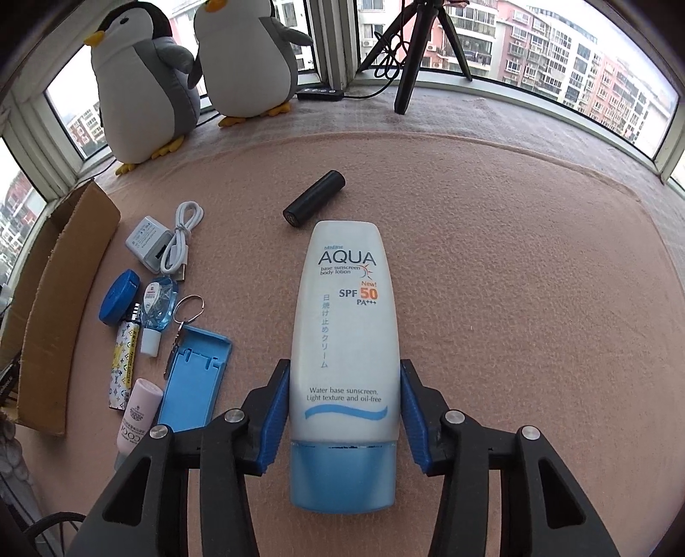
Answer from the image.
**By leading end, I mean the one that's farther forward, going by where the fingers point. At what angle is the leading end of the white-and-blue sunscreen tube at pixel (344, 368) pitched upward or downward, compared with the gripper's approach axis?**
up by 49°

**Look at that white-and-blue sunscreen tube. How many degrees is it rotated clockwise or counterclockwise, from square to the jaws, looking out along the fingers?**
CW by 2°

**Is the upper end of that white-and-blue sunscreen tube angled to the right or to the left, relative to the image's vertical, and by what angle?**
right by 2°

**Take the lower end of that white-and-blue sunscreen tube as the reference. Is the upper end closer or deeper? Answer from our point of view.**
deeper

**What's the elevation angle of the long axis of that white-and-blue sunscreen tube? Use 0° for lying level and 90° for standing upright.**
0°

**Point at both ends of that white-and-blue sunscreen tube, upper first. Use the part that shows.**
(349, 221) and (339, 513)

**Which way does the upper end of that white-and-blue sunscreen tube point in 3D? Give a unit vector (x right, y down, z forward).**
x=0.04, y=-0.87, z=0.50

